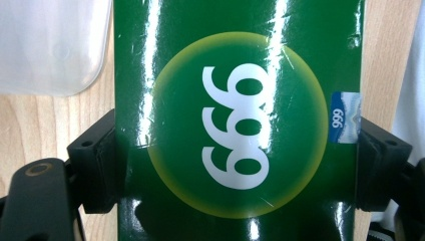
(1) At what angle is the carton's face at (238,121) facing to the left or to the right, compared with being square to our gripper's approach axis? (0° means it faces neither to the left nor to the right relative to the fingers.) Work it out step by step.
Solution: Normal (right, down, forward): (-0.02, 0.05, -1.00)
Fingers: (0.00, -0.30, 0.95)
Result: 1 degree left.
